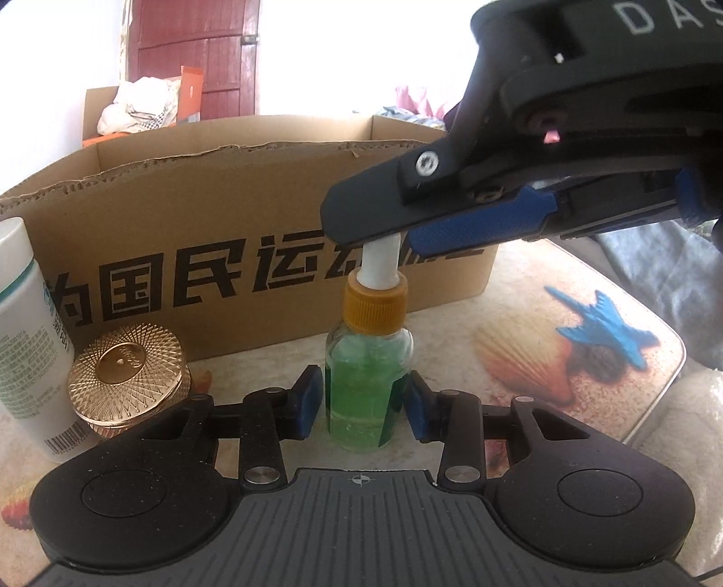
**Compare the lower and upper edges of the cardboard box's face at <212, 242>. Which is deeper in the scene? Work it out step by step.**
Normal (right, down, forward): (0.41, 0.56, -0.72)
Result: Lower.

